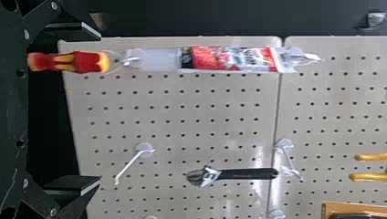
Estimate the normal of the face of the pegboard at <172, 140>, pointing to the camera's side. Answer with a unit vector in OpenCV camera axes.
x=0.04, y=0.24, z=-0.97
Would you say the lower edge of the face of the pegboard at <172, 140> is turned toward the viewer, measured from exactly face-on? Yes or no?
No
